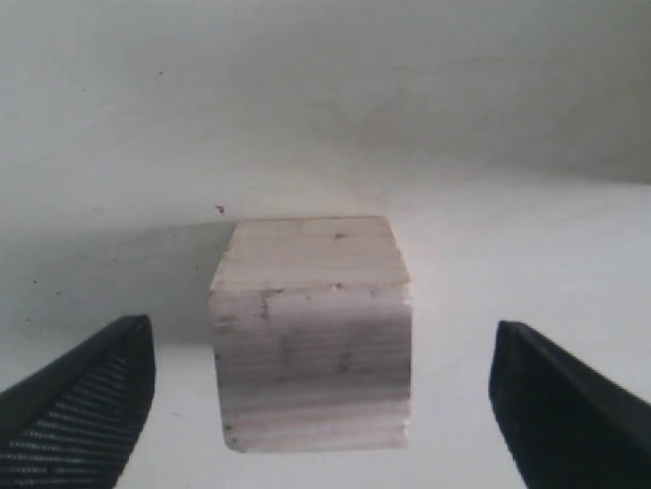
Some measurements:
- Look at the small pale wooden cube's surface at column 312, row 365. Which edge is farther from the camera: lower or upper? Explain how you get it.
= Normal (right, down, forward): x=0.02, y=0.38, z=-0.92
Result: lower
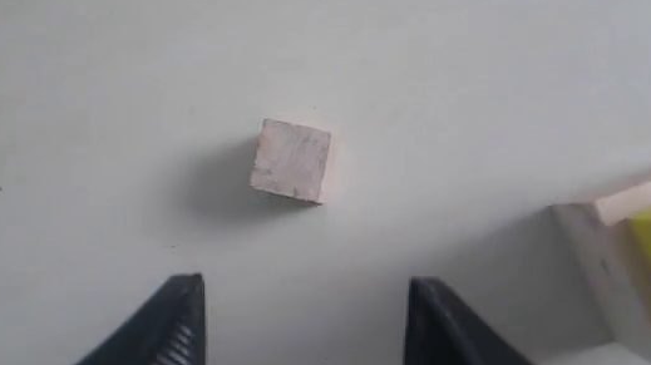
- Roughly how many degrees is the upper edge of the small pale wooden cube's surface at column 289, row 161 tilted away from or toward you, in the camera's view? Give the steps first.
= Normal (right, down, forward): x=-0.10, y=-0.07, z=-0.99
Result: away by 6 degrees
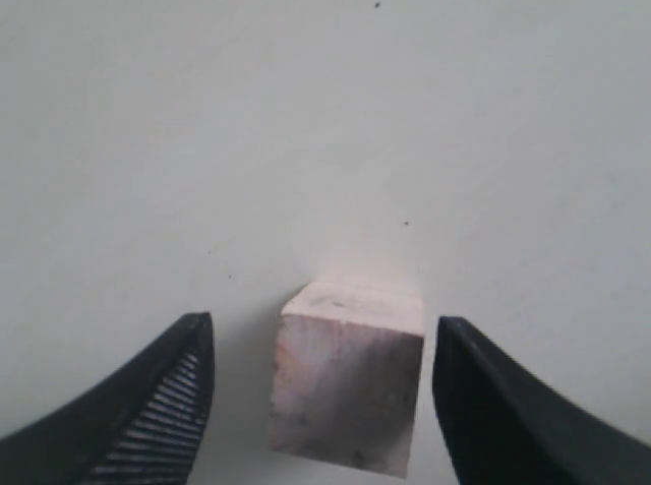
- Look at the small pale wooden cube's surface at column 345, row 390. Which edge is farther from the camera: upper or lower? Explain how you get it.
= Normal (right, down, forward): x=-0.17, y=0.11, z=-0.98
Result: lower
